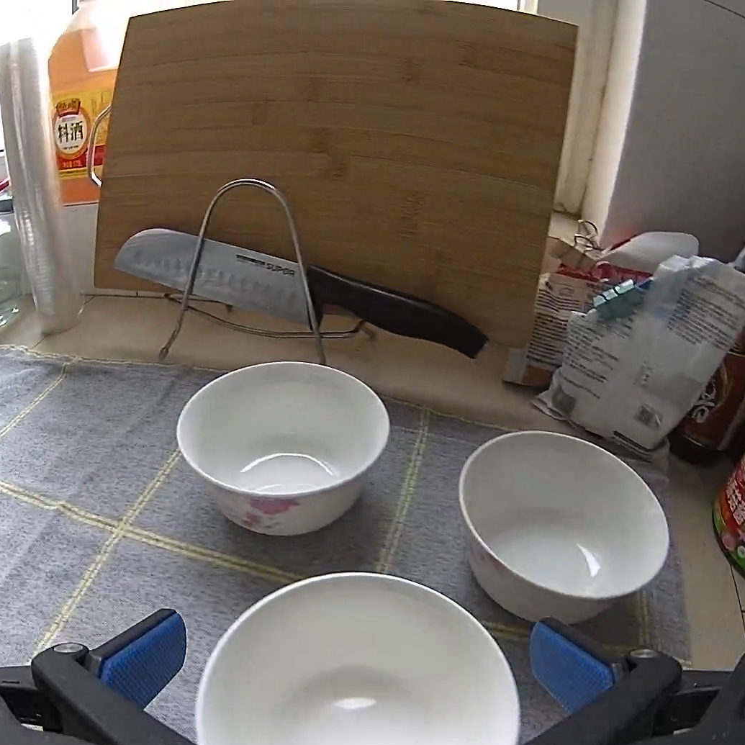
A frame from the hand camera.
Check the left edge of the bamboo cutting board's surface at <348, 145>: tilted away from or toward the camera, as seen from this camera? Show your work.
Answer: Normal (right, down, forward): x=-0.18, y=0.21, z=-0.96
Result: away
